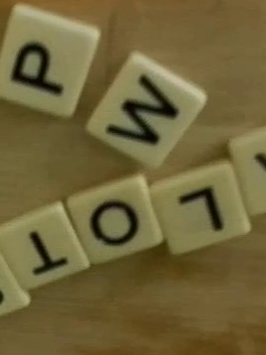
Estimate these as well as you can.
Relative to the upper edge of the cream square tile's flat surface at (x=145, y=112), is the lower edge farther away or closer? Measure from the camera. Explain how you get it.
Normal (right, down, forward): (0.05, 0.39, -0.92)
Result: farther away
